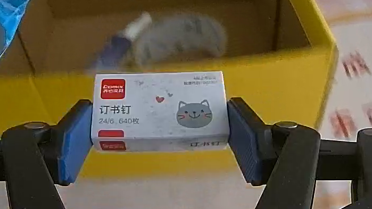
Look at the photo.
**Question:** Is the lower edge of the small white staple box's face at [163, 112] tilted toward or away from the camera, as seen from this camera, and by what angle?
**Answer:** 31 degrees toward the camera

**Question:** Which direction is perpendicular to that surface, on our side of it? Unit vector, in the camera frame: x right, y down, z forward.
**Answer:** (0.02, -0.53, -0.85)

